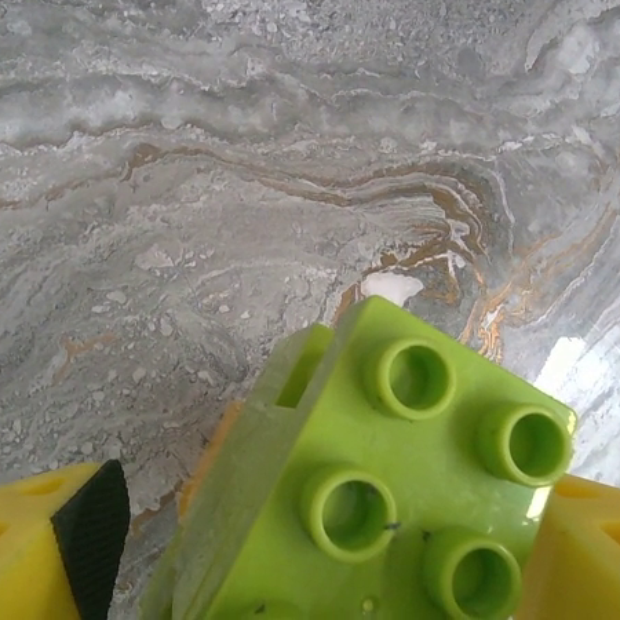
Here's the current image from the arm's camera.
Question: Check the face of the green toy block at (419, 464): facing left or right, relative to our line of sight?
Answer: right

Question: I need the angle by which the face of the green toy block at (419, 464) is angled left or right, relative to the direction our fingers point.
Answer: 9° right

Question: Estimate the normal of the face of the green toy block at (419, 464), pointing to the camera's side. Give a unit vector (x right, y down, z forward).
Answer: [0.15, -0.05, -0.99]

